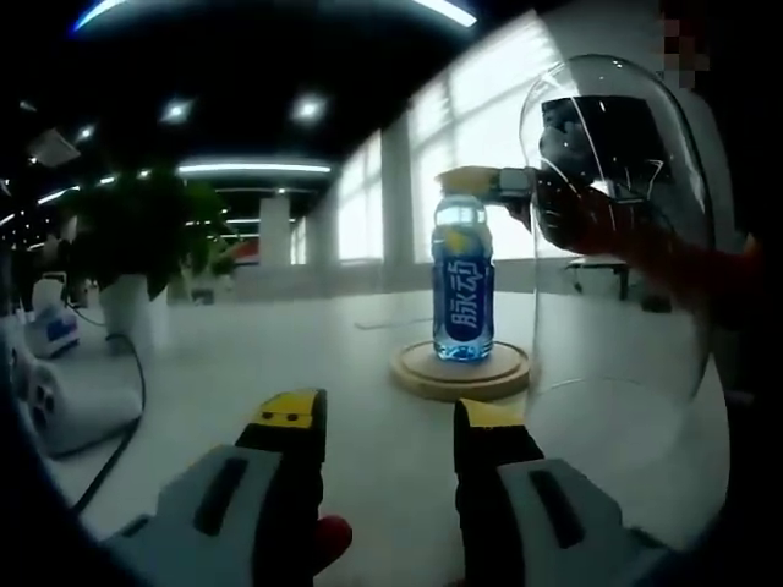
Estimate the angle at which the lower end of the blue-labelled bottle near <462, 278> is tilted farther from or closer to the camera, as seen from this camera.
farther by 4°

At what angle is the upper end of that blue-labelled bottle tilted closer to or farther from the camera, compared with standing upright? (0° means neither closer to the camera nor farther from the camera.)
closer by 2°

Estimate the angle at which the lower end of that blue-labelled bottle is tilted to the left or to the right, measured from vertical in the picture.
right by 1°

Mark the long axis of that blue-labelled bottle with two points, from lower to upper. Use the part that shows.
<461, 361> and <459, 194>

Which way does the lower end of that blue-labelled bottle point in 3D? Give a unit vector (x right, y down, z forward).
x=0.03, y=0.99, z=0.12

